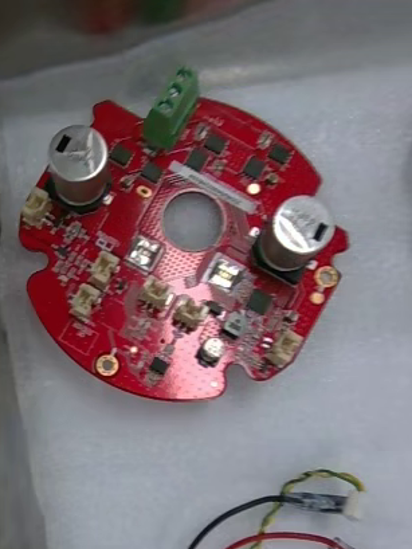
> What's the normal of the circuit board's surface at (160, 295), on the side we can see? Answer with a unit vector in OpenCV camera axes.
[0.19, -0.29, -0.94]
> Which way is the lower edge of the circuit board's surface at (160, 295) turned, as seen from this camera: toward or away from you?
Toward
